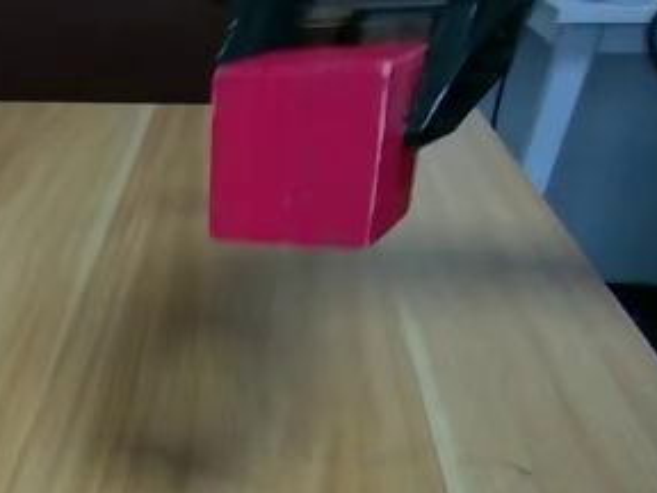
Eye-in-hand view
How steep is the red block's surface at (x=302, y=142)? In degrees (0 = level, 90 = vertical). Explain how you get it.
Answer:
Normal (right, down, forward): (-0.14, -0.04, -0.99)
Up: (0.16, -0.93, -0.33)
Result: 70°
